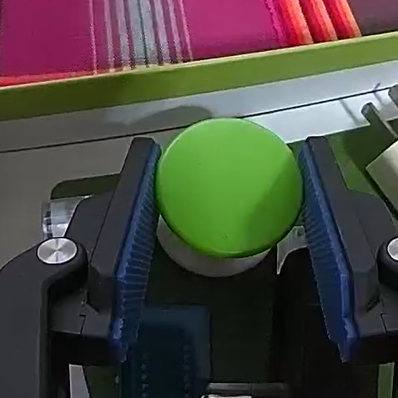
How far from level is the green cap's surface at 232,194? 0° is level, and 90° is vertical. 7 degrees.
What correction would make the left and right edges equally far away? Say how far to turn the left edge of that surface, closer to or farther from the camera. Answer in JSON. {"turn": "farther", "degrees": 6}
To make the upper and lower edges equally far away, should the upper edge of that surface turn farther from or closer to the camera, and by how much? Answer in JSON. {"turn": "closer", "degrees": 14}
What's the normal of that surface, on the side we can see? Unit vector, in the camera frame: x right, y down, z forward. [0.03, -0.23, -0.97]
